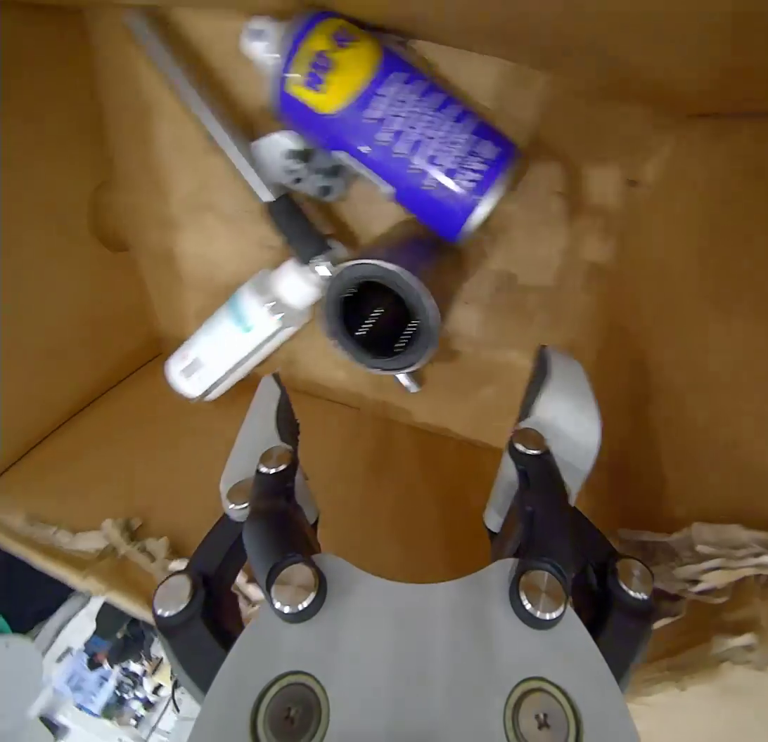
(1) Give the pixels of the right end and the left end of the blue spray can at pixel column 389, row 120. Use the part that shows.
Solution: column 495, row 206 and column 248, row 17
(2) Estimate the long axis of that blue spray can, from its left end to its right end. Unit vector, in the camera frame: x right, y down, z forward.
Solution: x=0.80, y=0.60, z=0.01
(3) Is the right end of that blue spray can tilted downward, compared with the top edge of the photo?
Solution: Yep
